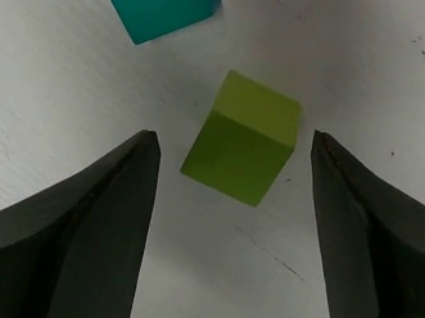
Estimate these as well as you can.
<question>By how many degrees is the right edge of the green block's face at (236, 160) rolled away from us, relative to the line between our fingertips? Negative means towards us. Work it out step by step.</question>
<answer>Normal (right, down, forward): x=-0.20, y=0.54, z=-0.82
Line between the fingertips: x=1.00, y=0.01, z=-0.08
Result: -7</answer>
